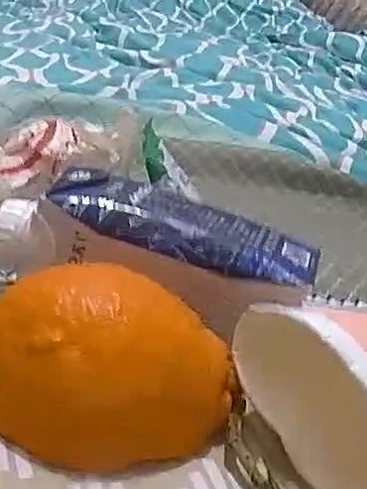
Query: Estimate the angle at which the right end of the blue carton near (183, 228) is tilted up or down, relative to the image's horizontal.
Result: 17 degrees down
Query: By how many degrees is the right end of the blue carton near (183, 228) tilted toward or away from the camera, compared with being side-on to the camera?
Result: 6 degrees toward the camera
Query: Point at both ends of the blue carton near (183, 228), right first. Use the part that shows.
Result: (317, 277) and (47, 192)
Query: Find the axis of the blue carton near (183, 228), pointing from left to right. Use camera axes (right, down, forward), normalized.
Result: x=0.93, y=0.37, z=-0.09
